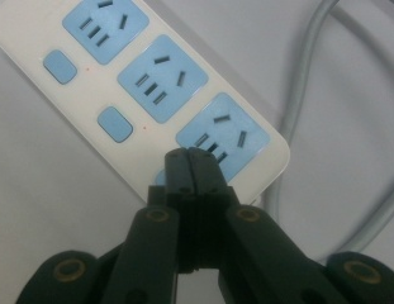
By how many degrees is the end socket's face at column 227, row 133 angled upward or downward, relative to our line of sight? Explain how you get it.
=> Normal (right, down, forward): x=0.07, y=-0.05, z=-1.00
Result: 7° upward.
